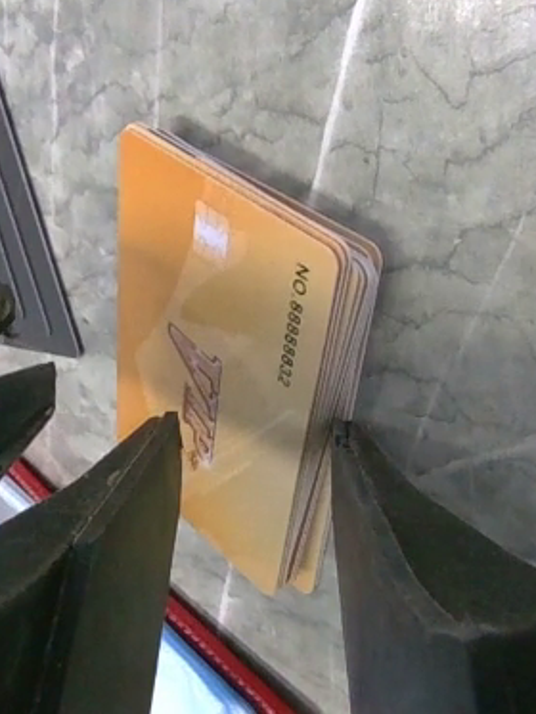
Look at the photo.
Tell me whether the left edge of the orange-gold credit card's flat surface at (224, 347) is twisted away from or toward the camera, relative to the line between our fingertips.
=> Away from the camera.
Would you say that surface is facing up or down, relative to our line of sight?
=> Down.
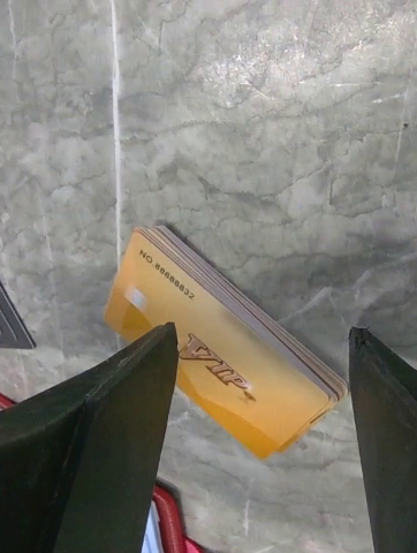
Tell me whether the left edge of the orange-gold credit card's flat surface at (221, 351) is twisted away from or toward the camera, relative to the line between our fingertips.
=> Away from the camera.
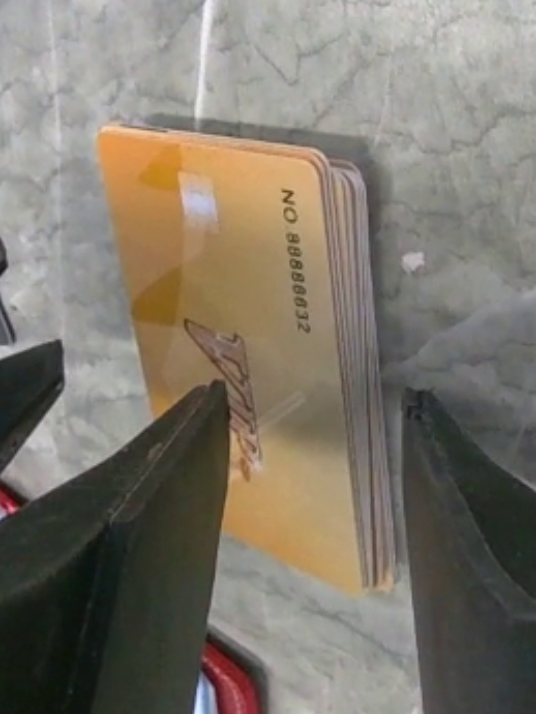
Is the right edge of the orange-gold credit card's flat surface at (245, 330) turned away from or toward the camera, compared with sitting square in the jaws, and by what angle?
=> 38 degrees toward the camera.
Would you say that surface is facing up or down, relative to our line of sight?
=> Down.
